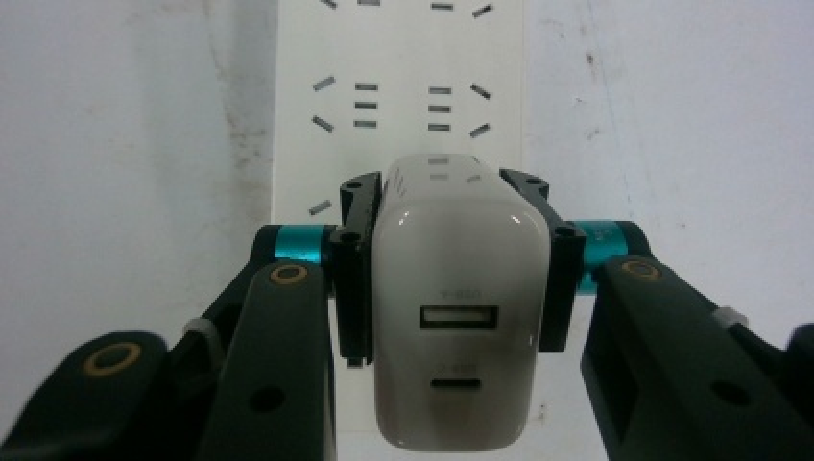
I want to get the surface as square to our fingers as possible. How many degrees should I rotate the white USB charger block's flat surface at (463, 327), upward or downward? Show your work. Normal (right, down, forward): x=0.00, y=0.29, z=-0.96
Fingers: x=-0.01, y=-0.31, z=0.95
Result: Turn it 1 degree down
